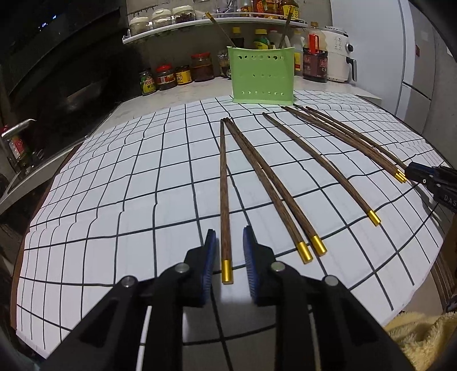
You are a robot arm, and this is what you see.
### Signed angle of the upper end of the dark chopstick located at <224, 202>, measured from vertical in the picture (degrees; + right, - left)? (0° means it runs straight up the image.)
-2

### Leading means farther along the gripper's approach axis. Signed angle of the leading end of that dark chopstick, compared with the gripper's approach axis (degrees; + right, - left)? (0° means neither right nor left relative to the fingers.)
-2

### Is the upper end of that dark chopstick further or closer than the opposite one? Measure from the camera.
Further.

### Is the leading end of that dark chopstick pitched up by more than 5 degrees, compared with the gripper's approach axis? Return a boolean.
True

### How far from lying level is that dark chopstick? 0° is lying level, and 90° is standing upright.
1 degree.

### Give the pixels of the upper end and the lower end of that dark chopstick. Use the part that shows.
<222, 119> and <227, 284>

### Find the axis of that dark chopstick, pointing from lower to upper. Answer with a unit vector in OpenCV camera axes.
[-0.04, -0.68, 0.73]

